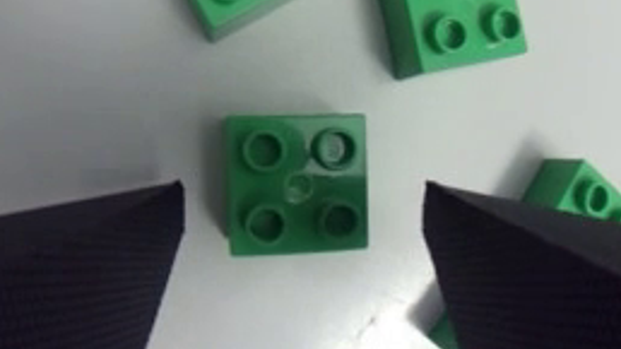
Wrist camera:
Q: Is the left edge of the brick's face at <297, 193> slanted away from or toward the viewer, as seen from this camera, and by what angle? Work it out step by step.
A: Normal (right, down, forward): (0.15, 0.06, -0.99)
Result: Toward by 7 degrees
